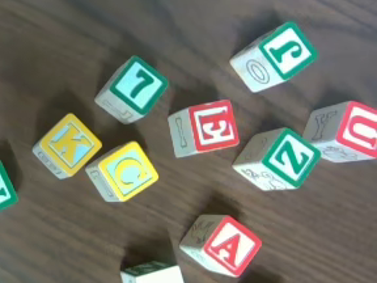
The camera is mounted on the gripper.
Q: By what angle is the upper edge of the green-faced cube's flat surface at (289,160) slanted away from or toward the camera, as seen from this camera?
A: 7° away
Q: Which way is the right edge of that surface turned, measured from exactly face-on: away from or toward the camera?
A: Away
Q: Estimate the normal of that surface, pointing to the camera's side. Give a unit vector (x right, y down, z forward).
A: x=0.45, y=-0.15, z=-0.88
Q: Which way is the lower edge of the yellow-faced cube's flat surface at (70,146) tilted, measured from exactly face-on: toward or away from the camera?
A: Toward
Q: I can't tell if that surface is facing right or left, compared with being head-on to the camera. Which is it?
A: Right
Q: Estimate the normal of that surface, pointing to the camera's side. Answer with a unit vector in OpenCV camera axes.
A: x=0.48, y=-0.14, z=-0.87
